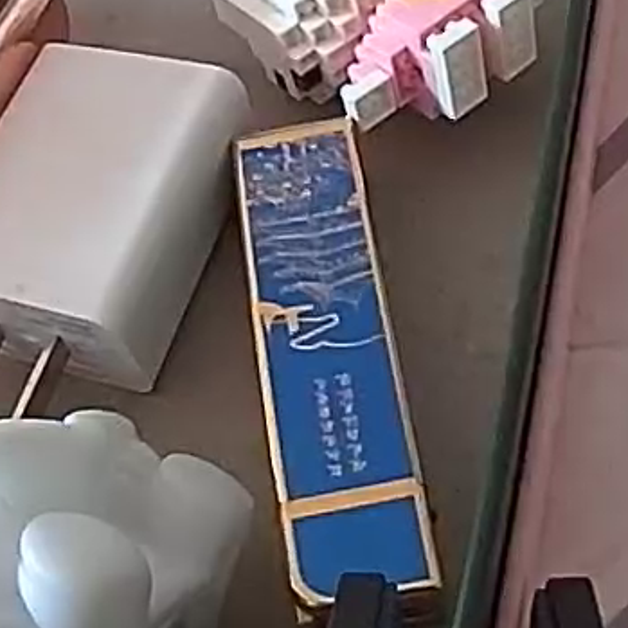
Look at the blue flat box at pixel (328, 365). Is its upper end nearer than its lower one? no
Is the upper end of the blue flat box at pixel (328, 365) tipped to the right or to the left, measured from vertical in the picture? left
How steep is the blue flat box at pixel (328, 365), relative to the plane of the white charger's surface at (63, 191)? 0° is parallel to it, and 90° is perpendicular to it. 1 degree
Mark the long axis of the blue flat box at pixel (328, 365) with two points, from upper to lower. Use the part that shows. (287, 127) and (373, 603)
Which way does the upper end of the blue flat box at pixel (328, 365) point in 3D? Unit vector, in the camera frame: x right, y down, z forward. (-0.15, -0.84, 0.51)
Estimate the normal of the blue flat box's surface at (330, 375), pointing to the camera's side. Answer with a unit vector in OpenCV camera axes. (-0.14, -0.50, -0.86)
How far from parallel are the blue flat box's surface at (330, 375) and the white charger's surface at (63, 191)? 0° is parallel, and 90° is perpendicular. 1 degree
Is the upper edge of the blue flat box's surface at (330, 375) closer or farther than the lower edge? farther
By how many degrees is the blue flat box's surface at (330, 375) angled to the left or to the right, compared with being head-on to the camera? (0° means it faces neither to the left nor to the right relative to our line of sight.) 8 degrees left
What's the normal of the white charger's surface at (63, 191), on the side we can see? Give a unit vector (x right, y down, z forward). (-0.12, -0.49, -0.86)
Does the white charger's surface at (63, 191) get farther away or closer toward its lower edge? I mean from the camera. closer
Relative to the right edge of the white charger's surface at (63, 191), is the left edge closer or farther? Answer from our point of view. farther
